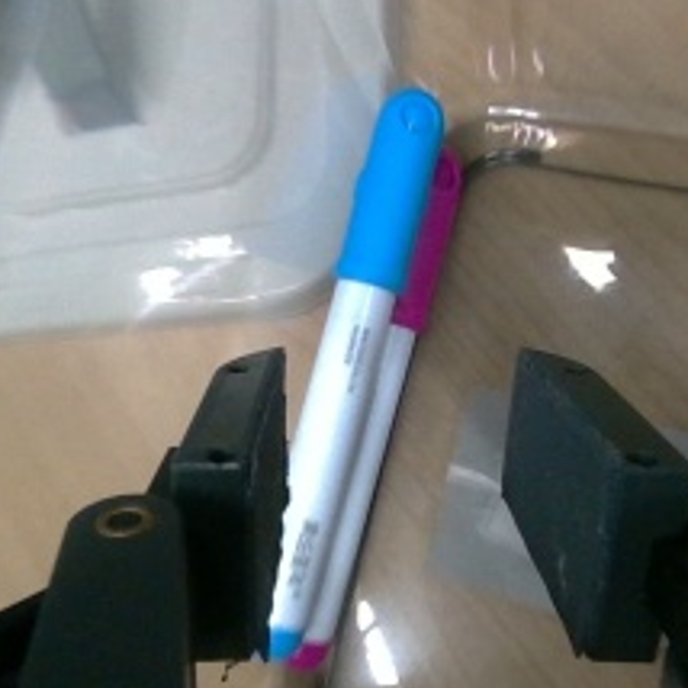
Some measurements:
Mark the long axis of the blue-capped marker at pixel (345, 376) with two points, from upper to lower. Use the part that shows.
(415, 89) and (275, 661)

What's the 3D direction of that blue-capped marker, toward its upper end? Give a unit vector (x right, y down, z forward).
(0.24, -0.97, 0.01)

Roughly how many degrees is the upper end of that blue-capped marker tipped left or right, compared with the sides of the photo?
right by 14 degrees

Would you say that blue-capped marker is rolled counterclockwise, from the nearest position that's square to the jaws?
no

